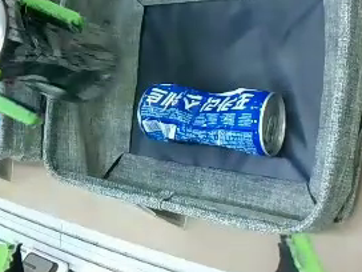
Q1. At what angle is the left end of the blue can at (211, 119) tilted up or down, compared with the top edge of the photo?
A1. up by 7°

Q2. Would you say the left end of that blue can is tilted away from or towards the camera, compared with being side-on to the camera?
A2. away

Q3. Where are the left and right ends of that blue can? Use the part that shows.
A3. (137, 110) and (285, 128)

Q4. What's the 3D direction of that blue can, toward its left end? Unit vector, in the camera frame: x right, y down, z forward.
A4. x=-0.81, y=-0.12, z=0.57

